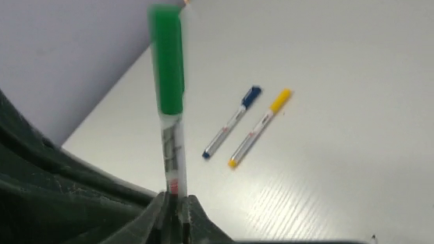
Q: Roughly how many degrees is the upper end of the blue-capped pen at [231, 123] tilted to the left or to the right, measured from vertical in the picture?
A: Right by 38 degrees
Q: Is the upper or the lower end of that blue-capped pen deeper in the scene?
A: Upper
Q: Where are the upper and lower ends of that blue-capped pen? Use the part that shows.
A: [259, 87] and [204, 158]
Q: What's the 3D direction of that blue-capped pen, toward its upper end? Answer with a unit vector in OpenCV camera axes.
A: (0.58, -0.74, 0.34)
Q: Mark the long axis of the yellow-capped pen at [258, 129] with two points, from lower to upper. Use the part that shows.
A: [229, 166] and [289, 89]
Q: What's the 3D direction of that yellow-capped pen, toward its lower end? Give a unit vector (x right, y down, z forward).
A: (-0.60, 0.74, -0.32)
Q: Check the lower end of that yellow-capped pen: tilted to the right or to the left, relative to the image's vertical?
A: Left
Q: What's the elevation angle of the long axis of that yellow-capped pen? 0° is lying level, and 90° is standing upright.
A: 1 degree
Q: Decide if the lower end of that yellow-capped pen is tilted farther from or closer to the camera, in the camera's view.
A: Closer
